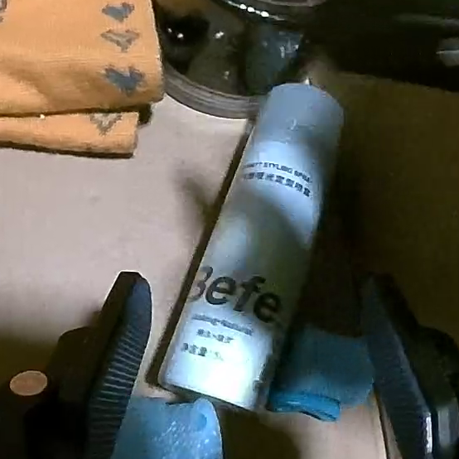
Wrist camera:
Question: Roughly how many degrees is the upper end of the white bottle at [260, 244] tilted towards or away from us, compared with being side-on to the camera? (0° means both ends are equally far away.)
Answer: 27° away

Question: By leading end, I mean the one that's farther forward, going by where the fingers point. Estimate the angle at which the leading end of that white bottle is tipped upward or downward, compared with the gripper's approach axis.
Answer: 40° up

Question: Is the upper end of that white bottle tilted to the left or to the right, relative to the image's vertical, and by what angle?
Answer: 19° right

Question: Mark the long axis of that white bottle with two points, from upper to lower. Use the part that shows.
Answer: [313, 86] and [206, 401]

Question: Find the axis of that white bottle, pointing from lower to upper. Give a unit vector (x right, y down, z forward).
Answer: (0.32, -0.85, 0.42)

